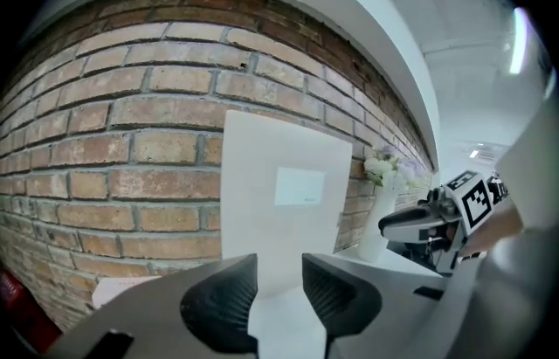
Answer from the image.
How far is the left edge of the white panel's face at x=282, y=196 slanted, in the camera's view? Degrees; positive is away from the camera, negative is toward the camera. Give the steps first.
Normal (right, down, forward): (0.43, 0.13, -0.89)
Result: -28

